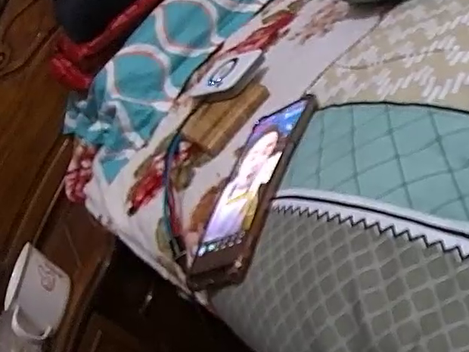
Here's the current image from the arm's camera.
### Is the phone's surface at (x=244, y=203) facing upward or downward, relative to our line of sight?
Upward

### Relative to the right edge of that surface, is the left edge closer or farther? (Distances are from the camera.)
Farther

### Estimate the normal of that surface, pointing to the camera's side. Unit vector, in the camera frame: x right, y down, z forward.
[-0.70, -0.60, -0.38]

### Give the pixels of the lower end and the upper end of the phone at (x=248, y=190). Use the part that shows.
(x=209, y=297) and (x=301, y=88)

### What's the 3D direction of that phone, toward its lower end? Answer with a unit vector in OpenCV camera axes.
[-0.39, 0.77, -0.50]

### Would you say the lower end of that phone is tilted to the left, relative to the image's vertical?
Yes

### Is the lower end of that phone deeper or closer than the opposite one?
Closer

